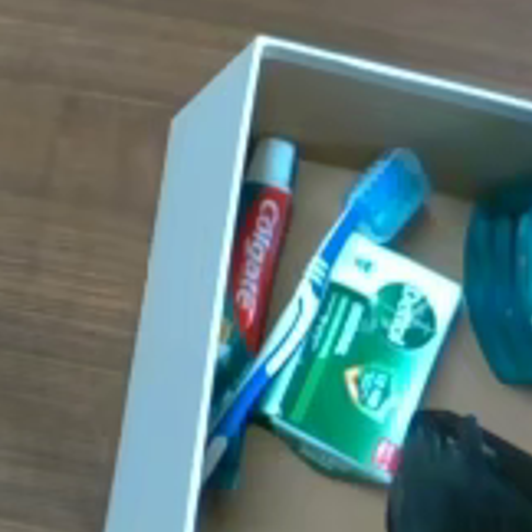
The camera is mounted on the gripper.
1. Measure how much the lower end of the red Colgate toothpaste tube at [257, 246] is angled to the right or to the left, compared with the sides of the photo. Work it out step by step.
Ends: lower [237, 356]; upper [277, 138]
Result: To the left by 10°.
